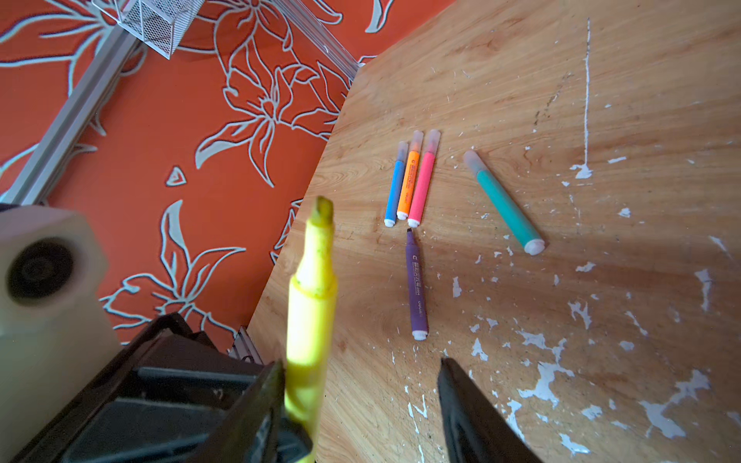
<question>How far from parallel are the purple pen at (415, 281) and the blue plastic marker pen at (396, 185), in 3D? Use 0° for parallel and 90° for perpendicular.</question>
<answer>17°</answer>
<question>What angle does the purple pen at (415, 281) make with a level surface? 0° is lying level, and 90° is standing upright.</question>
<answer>1°</answer>
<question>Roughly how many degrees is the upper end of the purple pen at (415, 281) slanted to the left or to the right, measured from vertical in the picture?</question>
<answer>left by 5°</answer>
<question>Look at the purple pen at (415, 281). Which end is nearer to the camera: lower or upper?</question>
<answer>lower</answer>
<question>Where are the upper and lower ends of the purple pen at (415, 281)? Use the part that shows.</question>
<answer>(410, 228) and (420, 340)</answer>
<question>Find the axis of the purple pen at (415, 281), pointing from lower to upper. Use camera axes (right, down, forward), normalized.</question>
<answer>x=0.01, y=-0.83, z=0.56</answer>
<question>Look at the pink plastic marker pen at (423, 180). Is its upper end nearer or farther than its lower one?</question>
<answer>farther</answer>
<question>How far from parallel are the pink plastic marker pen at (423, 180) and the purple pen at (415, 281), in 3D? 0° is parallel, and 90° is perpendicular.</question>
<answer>23°</answer>
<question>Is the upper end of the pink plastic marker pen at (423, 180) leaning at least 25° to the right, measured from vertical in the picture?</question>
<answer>no</answer>
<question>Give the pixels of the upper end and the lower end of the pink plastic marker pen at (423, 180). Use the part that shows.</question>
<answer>(436, 130) and (412, 227)</answer>
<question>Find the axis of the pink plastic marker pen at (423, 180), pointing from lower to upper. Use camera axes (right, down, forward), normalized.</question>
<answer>x=0.28, y=-0.92, z=0.28</answer>
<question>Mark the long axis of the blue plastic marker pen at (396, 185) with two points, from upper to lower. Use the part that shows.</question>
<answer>(405, 141) and (388, 227)</answer>
